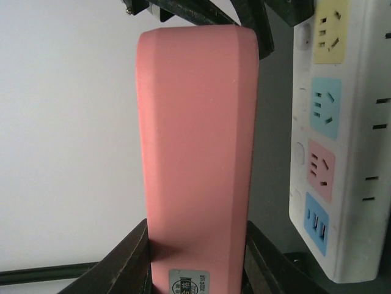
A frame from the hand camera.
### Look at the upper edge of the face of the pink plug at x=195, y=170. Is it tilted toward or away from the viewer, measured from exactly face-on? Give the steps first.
Normal (right, down, forward): x=-0.10, y=0.25, z=-0.96
Result: toward the viewer

